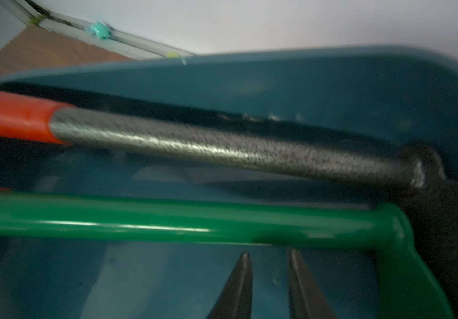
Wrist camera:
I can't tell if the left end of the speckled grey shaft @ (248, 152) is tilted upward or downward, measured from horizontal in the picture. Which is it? Upward.
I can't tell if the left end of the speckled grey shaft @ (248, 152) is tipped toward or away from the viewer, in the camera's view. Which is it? Away from the viewer.
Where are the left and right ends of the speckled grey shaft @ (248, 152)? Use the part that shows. (49, 122) and (414, 176)
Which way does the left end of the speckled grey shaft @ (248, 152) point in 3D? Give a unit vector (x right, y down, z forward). x=-0.97, y=-0.14, z=0.21
